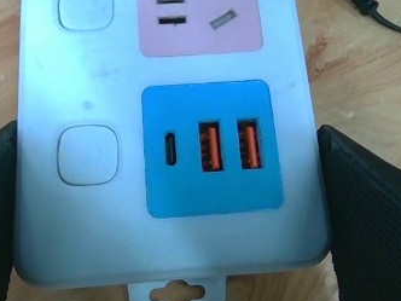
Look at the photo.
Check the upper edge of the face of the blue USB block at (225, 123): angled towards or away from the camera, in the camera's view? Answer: Away
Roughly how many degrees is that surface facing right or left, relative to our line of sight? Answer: 7 degrees right
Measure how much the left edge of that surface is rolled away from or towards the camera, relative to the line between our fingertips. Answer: 2 degrees towards
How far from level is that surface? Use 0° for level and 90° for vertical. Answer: 1 degree
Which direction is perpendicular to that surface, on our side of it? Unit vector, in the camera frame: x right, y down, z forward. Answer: [0.07, -0.19, -0.98]
